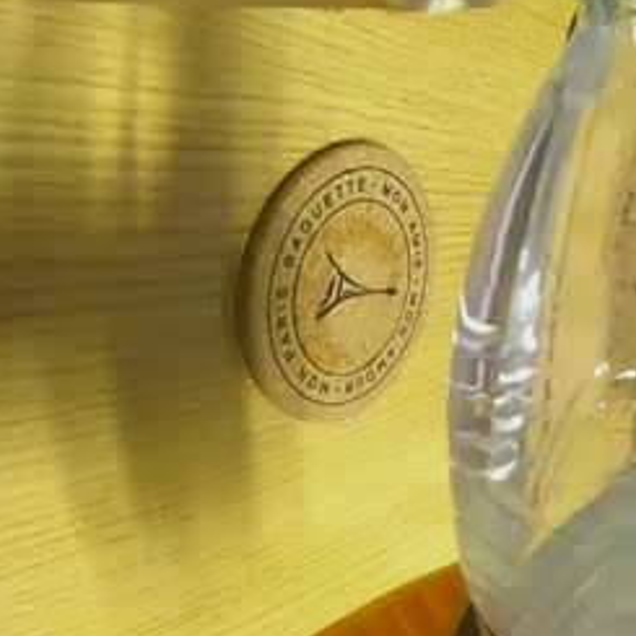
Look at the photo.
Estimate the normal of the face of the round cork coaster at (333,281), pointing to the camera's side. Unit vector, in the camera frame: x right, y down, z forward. (0.71, 0.06, -0.70)
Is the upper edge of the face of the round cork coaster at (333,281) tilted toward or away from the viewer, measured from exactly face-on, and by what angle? toward by 3 degrees
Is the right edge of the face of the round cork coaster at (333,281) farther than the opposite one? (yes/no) yes
